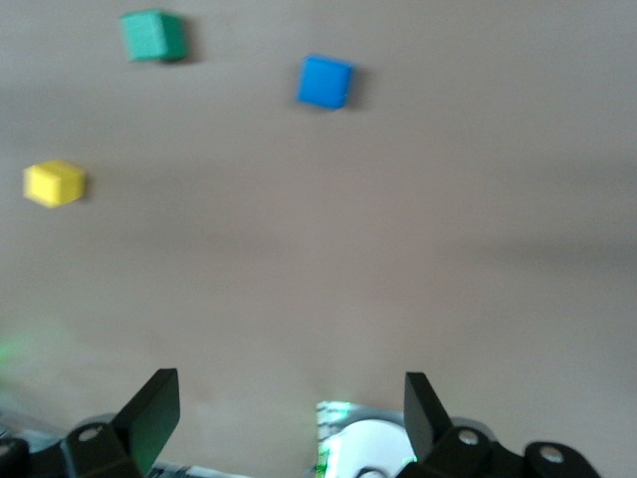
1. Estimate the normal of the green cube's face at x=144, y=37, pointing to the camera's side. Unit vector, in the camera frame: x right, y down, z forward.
[-0.23, 0.39, -0.89]
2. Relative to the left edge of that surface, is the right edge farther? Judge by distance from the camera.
No.
